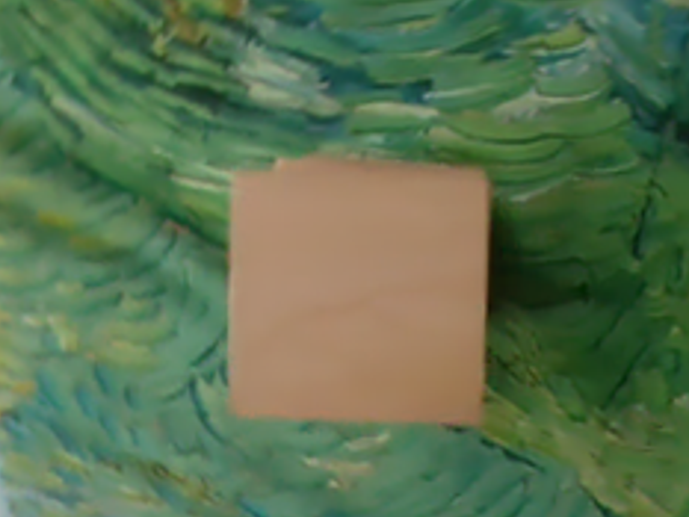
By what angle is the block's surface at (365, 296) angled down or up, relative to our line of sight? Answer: 3° down
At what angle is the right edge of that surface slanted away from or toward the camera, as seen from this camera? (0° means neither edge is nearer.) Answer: 4° toward
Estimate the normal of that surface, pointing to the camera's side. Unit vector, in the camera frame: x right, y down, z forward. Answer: [-0.09, 0.02, -1.00]
